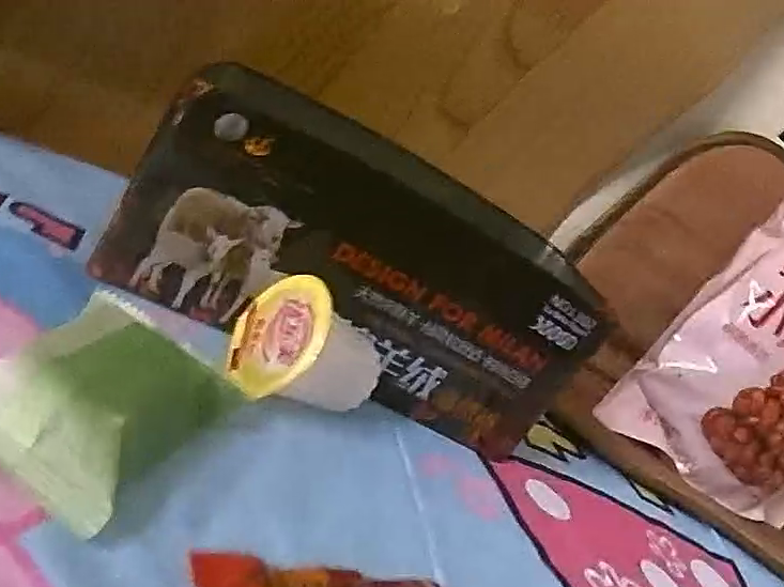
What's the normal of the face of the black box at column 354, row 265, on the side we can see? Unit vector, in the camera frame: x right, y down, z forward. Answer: (0.09, 0.33, -0.94)
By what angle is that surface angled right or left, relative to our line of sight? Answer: right by 3 degrees
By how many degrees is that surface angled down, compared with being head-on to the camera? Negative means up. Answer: 17
